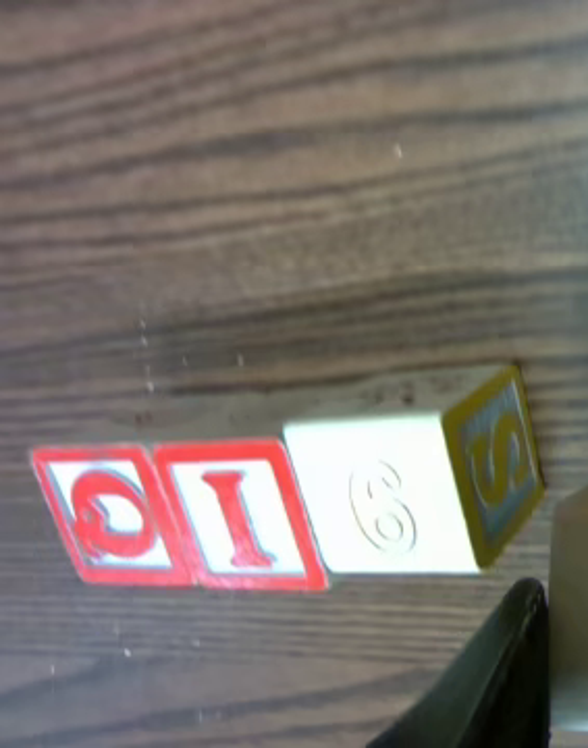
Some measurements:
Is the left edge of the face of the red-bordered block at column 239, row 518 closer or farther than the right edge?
farther
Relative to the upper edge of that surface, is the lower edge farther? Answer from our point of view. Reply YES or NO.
YES
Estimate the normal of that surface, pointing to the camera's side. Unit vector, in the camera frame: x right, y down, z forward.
[-0.64, 0.29, -0.71]
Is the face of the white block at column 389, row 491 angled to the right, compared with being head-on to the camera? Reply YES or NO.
NO
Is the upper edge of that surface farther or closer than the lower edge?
closer
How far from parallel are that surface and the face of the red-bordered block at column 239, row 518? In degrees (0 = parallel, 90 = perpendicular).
2 degrees
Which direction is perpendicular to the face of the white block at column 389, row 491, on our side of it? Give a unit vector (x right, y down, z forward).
[-0.62, 0.28, -0.73]
